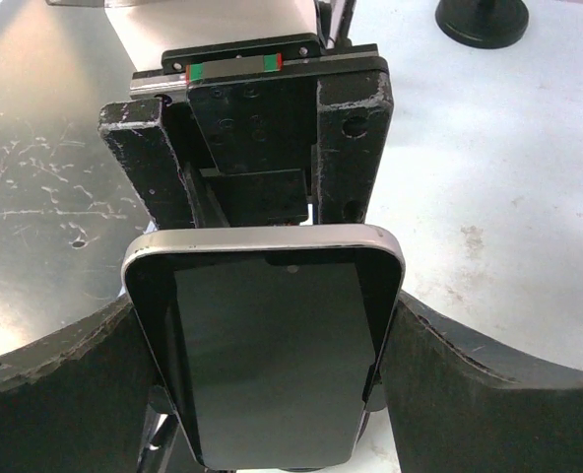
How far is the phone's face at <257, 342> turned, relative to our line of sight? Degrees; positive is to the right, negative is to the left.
1
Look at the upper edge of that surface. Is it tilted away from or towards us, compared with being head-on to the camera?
towards
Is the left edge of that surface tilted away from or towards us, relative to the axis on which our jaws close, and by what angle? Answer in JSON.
{"direction": "towards", "degrees": 2}
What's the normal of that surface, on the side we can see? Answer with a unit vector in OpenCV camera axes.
x=0.07, y=0.64, z=-0.77
